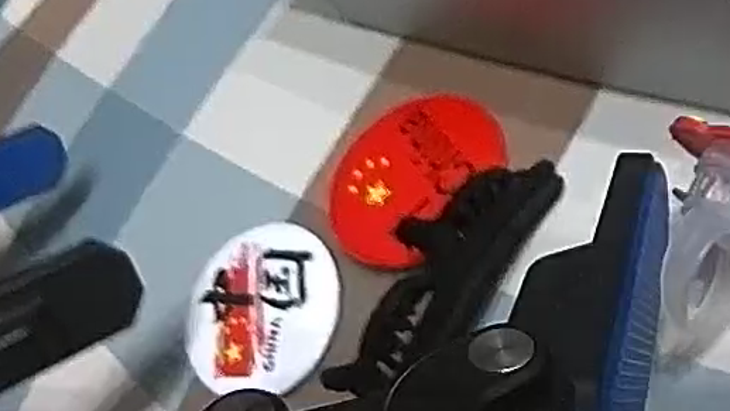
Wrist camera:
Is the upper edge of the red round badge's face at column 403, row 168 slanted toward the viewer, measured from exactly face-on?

No

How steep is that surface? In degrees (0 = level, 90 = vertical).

3°

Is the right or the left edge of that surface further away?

The left edge

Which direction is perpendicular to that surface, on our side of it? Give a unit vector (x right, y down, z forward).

[-0.53, -0.51, -0.67]

